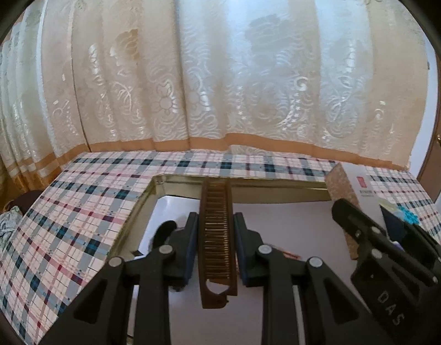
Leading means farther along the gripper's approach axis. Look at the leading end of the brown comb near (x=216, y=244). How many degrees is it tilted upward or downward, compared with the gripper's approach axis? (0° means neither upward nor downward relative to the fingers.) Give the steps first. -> Ends: upper (x=213, y=179); lower (x=219, y=308)
Axis, lower to upper (right, down, forward): (-0.06, -0.76, 0.65)
Fingers: (-0.04, -0.25, 0.97)
Result: up by 35°
